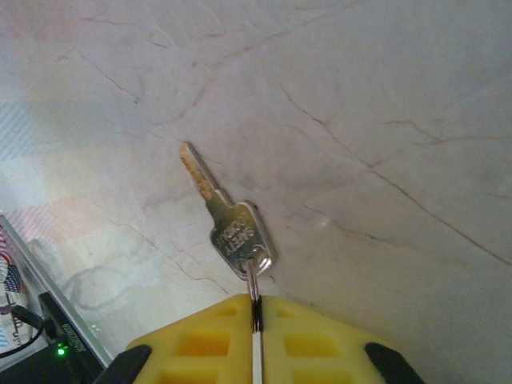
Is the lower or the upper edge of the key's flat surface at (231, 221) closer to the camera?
the upper edge
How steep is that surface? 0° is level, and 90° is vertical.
4 degrees
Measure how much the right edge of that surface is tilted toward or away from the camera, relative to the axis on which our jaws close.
toward the camera by 42 degrees
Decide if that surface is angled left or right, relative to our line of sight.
left
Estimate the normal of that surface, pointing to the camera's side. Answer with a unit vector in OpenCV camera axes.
x=-0.66, y=0.18, z=-0.72
